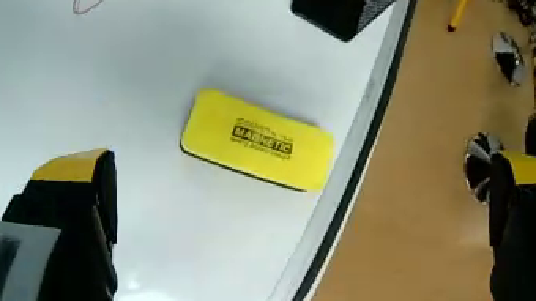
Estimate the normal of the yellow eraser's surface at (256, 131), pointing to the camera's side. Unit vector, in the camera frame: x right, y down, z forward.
x=0.30, y=-0.13, z=-0.95
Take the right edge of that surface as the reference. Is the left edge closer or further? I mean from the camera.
Closer
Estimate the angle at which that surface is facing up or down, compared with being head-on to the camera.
Up by 11 degrees
